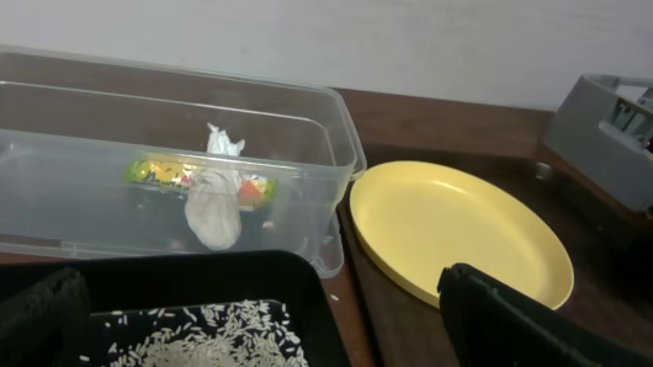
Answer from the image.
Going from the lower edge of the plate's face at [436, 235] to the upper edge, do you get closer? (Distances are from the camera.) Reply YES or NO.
NO
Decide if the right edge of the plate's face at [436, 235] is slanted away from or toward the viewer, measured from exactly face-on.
Away from the viewer.
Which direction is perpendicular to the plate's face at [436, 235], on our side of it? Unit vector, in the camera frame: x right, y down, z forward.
[0.22, -0.77, -0.59]
